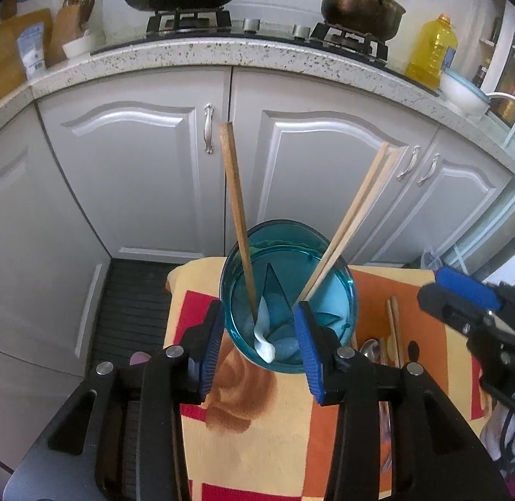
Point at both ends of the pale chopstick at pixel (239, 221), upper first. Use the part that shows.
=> (225, 122) and (255, 321)
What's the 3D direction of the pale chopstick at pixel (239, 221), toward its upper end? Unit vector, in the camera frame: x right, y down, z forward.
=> (-0.10, -0.83, -0.56)
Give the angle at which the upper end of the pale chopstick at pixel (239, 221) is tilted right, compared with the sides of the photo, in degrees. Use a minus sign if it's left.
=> -9
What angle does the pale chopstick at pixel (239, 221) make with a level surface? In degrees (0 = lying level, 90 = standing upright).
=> 65°
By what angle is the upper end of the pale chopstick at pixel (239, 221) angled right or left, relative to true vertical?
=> 13° left
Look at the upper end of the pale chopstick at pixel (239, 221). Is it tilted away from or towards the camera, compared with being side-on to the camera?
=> towards
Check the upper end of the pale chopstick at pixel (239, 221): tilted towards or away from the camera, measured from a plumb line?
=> away
